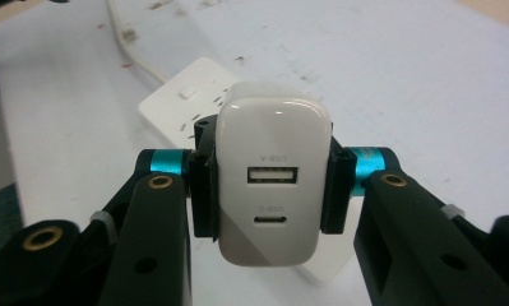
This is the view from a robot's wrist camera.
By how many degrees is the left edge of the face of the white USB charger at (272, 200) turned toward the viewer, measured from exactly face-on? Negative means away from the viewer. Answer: 6
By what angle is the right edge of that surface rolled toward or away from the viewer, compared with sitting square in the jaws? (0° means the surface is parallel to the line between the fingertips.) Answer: 1° toward.
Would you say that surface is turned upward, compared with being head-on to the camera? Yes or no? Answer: No.
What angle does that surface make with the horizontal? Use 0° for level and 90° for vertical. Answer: 46°.
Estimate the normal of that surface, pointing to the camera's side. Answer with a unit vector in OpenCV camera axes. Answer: x=0.04, y=0.28, z=-0.96
